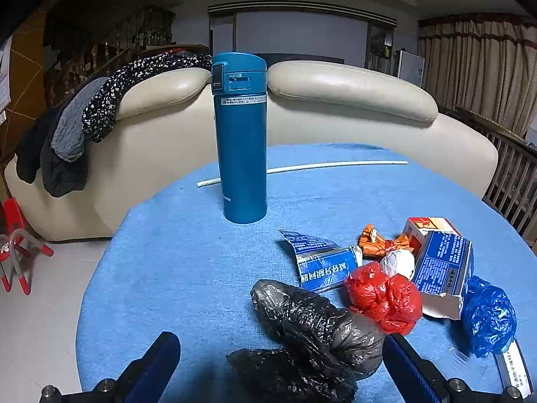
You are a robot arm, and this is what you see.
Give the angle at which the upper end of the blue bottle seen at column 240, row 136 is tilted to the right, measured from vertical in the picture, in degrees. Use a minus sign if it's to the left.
-3
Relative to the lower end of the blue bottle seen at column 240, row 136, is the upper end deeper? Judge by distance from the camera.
No.
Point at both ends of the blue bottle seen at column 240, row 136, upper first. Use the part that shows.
column 238, row 51 and column 246, row 223
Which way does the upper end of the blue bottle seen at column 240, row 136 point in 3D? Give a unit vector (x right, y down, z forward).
x=0.00, y=-0.84, z=-0.54
